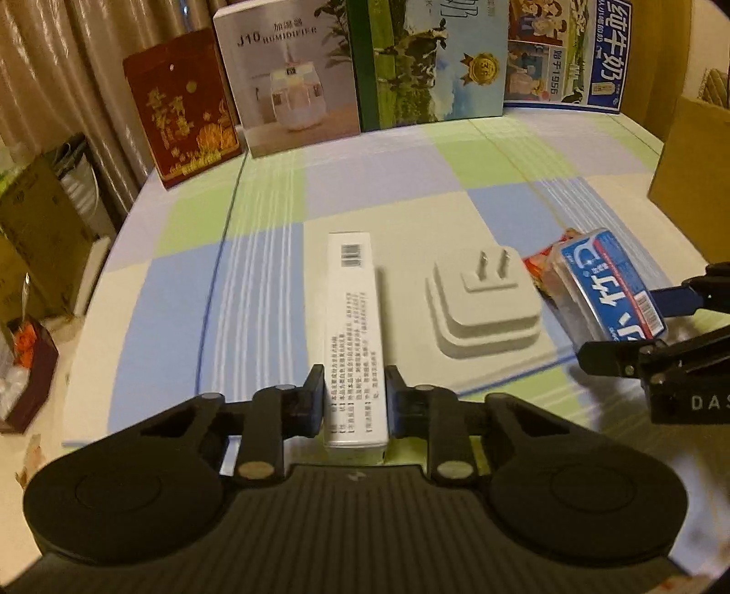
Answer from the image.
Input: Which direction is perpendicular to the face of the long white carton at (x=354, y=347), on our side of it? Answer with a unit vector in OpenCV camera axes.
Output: [0.01, -0.65, -0.76]
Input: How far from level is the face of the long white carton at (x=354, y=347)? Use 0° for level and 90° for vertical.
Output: 6 degrees
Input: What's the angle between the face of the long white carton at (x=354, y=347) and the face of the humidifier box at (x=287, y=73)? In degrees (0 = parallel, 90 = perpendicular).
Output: 90 degrees
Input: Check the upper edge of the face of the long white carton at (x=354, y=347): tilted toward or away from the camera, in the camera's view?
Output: Away from the camera
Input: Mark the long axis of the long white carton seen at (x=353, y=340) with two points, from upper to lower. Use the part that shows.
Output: (x=349, y=231) and (x=358, y=449)
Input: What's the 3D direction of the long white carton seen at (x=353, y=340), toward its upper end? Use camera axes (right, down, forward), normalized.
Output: [-0.05, -0.75, 0.65]
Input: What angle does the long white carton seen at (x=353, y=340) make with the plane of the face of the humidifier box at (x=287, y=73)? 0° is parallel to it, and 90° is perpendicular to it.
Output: 78 degrees
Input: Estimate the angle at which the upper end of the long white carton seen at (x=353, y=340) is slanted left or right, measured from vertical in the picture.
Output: Left by 2 degrees
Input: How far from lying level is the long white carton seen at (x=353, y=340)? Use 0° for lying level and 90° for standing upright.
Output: 2 degrees
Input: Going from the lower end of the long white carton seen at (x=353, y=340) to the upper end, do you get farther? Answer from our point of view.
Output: Yes
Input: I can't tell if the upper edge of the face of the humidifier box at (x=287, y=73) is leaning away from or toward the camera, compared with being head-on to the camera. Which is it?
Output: Toward the camera
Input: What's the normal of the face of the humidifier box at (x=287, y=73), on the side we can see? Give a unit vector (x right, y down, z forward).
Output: [0.26, 0.74, -0.63]
